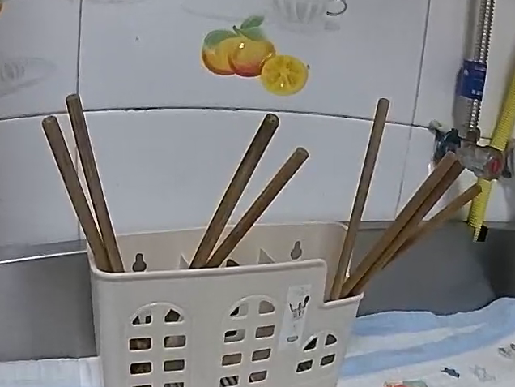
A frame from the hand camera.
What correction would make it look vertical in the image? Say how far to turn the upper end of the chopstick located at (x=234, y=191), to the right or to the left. Turn it left by 28°.
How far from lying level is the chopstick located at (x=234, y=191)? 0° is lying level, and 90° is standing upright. 68°.
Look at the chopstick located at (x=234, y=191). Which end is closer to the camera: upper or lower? Upper.
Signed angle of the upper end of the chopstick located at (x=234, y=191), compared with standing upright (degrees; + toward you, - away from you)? 6
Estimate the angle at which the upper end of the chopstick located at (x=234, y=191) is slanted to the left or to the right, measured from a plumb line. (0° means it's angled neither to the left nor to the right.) Right by 21°.
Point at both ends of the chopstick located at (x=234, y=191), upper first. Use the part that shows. (x=275, y=114) and (x=194, y=270)
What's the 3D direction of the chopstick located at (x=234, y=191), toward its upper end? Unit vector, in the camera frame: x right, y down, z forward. x=0.45, y=-0.83, z=-0.32
